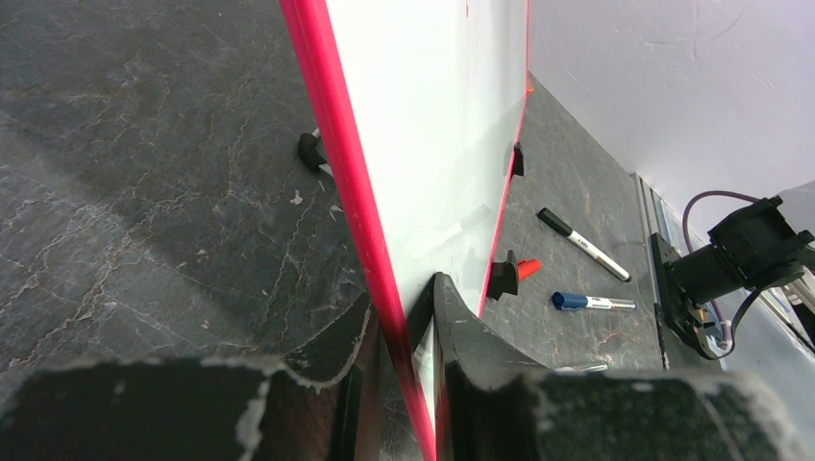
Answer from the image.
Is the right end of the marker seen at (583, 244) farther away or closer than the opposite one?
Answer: farther away
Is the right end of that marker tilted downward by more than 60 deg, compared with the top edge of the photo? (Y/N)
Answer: N
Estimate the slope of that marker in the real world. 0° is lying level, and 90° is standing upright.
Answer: 1 deg
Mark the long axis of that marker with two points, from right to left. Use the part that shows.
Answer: (631, 280) and (539, 211)
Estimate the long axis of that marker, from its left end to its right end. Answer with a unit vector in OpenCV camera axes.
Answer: (0.80, 0.52, 0.29)
